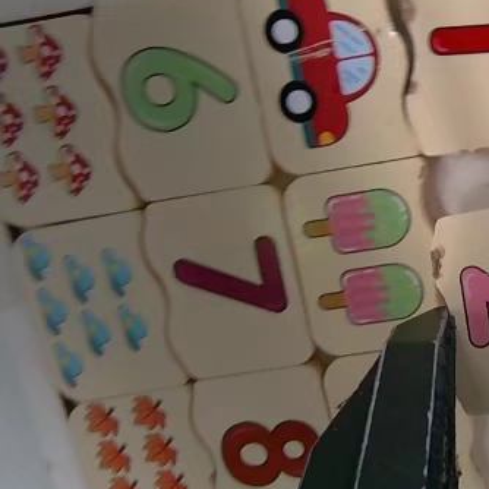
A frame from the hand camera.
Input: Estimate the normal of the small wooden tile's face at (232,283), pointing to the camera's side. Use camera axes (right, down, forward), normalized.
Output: [-0.38, 0.14, -0.92]
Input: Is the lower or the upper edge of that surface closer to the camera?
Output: Upper
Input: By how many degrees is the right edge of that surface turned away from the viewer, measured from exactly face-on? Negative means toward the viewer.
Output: -24
